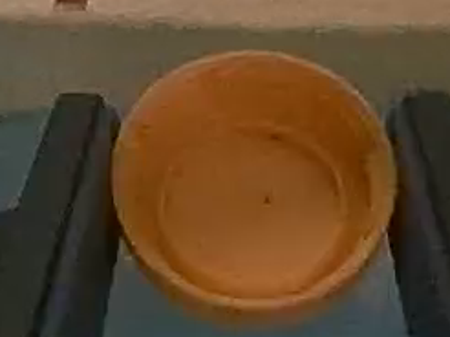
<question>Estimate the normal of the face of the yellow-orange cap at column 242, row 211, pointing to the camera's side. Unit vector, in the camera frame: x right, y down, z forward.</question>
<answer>x=0.05, y=-0.21, z=-0.98</answer>
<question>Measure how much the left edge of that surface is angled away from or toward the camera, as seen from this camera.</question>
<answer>4 deg toward the camera</answer>
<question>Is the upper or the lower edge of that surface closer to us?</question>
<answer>the lower edge</answer>
